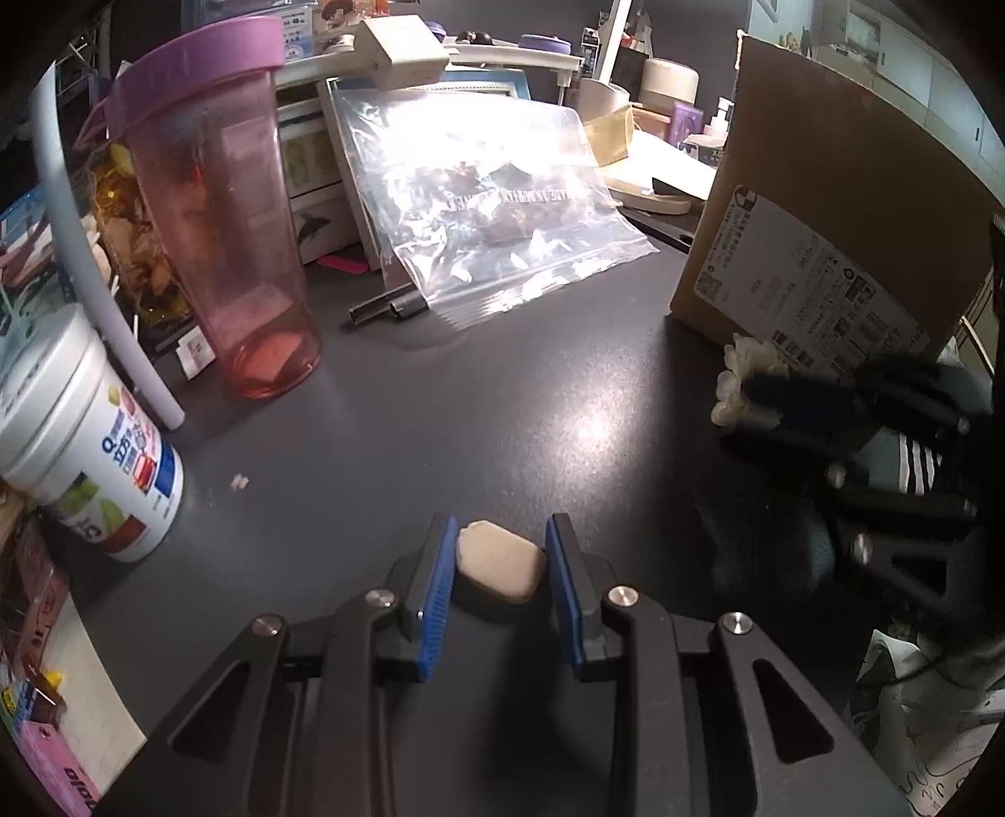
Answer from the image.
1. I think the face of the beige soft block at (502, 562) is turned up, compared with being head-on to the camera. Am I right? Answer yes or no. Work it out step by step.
Normal (right, down, forward): (-0.01, -0.61, -0.79)
Result: yes
